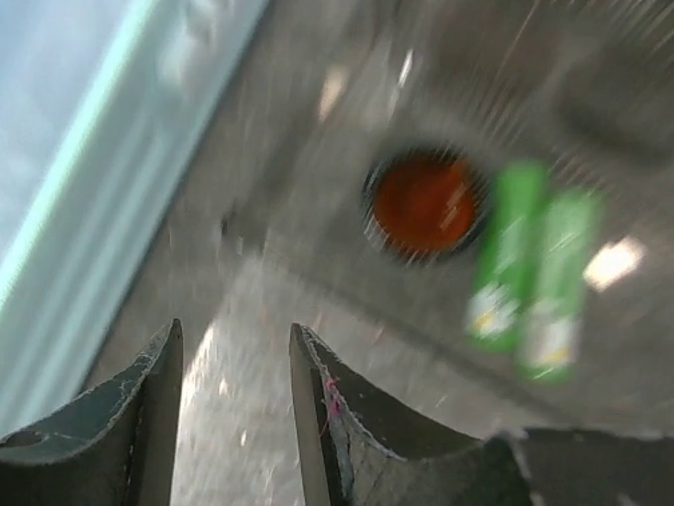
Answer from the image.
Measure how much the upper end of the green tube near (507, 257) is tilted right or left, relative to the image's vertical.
11° right
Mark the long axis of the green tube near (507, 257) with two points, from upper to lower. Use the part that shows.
(525, 161) and (489, 349)
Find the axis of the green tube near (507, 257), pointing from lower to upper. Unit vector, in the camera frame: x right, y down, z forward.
(0.16, -0.99, -0.02)
